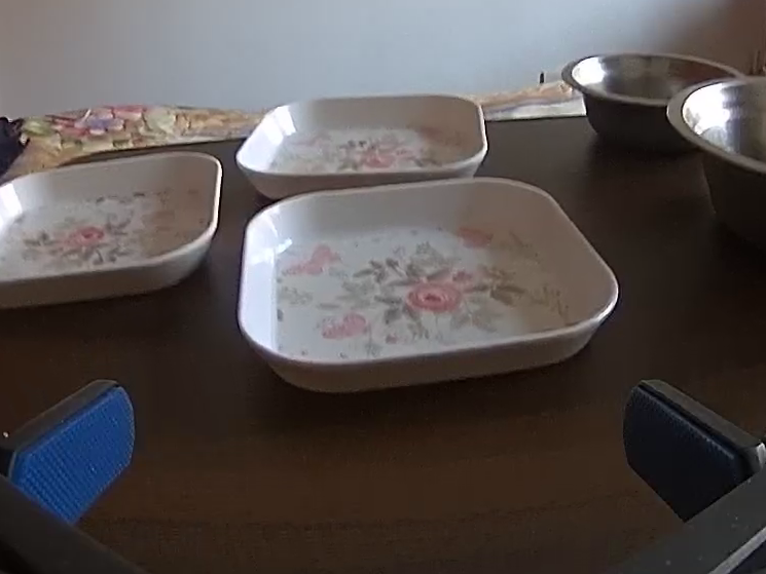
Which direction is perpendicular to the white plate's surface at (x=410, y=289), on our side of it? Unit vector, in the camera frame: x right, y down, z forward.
(-0.07, -0.86, -0.51)
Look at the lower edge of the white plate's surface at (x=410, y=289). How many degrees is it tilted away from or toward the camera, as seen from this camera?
59 degrees toward
